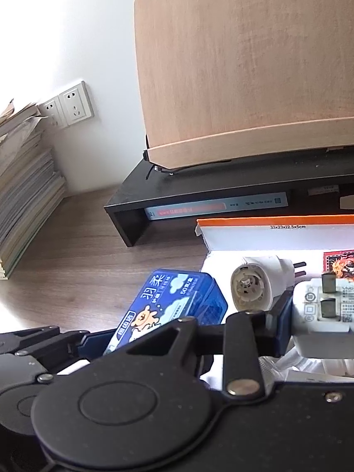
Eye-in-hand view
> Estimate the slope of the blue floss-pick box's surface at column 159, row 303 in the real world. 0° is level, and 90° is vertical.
5 degrees.
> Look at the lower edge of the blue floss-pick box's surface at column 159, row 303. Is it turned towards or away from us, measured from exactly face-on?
Towards.
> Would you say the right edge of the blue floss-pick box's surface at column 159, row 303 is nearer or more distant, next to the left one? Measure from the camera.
Nearer.
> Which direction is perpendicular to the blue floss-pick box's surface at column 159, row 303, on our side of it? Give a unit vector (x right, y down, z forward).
x=-0.47, y=-0.73, z=-0.50
